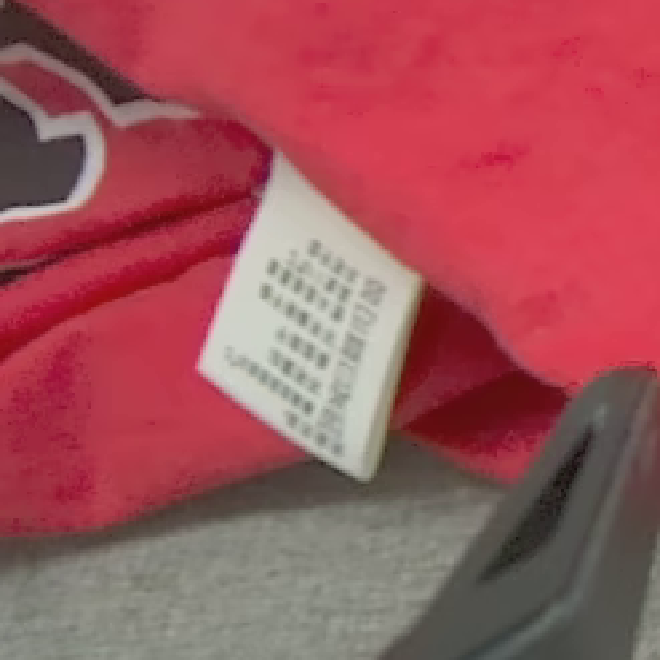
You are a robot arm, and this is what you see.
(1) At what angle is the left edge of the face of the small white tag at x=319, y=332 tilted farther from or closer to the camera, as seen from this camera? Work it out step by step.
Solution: Normal (right, down, forward): x=-0.68, y=-0.06, z=-0.73
Result: 44° farther
